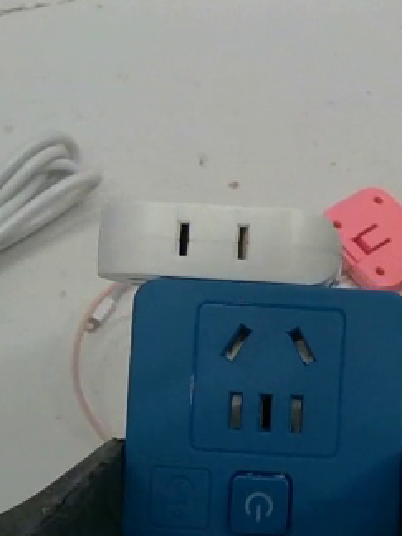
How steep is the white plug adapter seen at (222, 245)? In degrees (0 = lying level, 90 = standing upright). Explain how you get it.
Ends: left (98, 237); right (341, 252)
Axis, right to left (right, down, forward): x=-0.98, y=-0.05, z=0.17
Up: x=0.06, y=-0.54, z=-0.84
Result: 10°.
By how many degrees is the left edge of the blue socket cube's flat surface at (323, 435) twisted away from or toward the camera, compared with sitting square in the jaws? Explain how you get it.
Normal (right, down, forward): x=-0.19, y=-0.18, z=-0.96
Line between the fingertips: x=0.99, y=0.00, z=-0.14
Result: 3° away from the camera.
